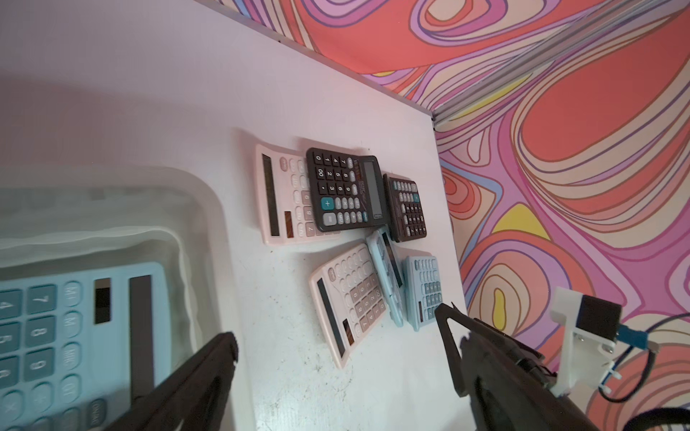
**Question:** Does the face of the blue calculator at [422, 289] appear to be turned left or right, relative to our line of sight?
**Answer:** Right.

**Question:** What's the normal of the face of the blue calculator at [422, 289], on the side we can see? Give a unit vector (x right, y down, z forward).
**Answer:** x=0.69, y=-0.19, z=-0.70

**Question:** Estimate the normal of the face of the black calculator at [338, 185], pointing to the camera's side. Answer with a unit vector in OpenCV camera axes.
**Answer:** x=0.64, y=-0.19, z=-0.74

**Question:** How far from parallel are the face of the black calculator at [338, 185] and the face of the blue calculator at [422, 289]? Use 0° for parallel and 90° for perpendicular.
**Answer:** 4 deg.

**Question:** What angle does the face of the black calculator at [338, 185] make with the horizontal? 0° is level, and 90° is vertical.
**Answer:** 3 deg.

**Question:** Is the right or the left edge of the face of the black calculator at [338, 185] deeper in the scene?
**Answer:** The right edge.

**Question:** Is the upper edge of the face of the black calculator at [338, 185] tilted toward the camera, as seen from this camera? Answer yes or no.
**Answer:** No.

